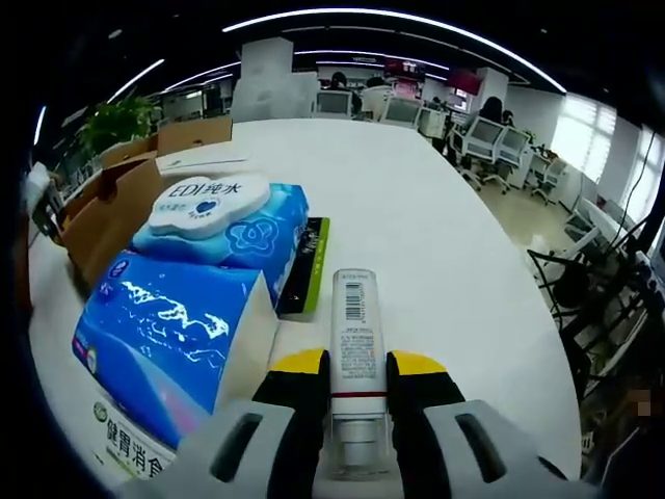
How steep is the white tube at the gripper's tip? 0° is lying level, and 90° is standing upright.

8 degrees

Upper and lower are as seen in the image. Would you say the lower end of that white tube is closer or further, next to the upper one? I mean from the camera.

Closer

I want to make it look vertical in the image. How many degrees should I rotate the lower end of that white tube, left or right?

Turn it 1 degree left

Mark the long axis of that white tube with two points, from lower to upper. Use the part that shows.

column 358, row 466 and column 354, row 269

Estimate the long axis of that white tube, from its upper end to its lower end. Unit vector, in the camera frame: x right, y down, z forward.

x=-0.04, y=0.77, z=-0.64

